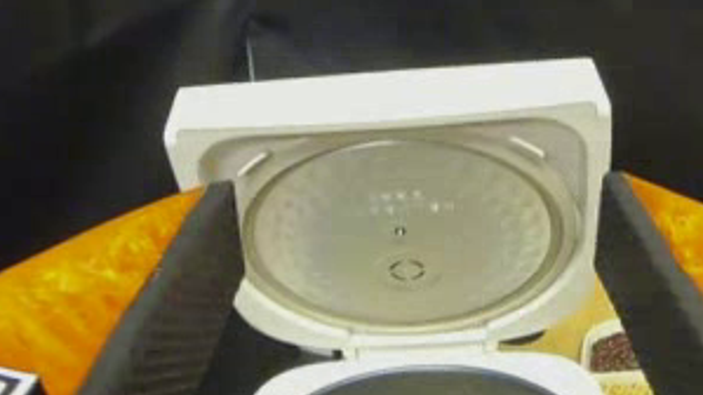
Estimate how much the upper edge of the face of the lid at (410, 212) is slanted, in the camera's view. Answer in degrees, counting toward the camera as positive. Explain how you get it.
Normal (right, down, forward): [-0.16, 0.72, -0.68]
Result: 47
